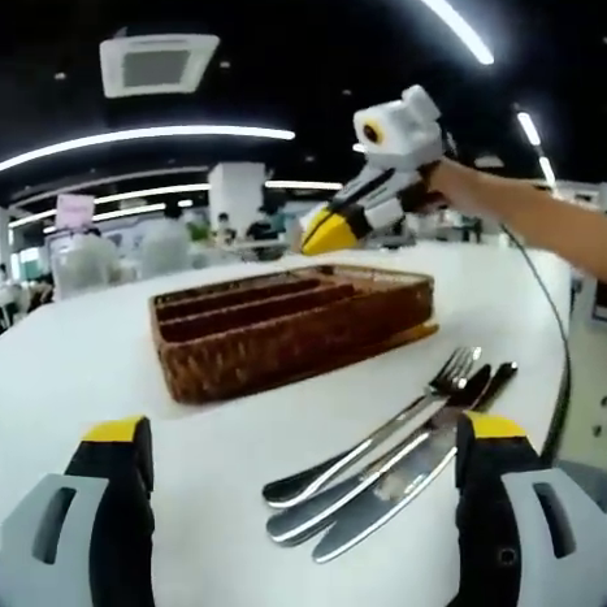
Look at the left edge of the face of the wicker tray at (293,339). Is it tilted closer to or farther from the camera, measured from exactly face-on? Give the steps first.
Normal (right, down, forward): (0.53, 0.07, -0.85)
Result: closer
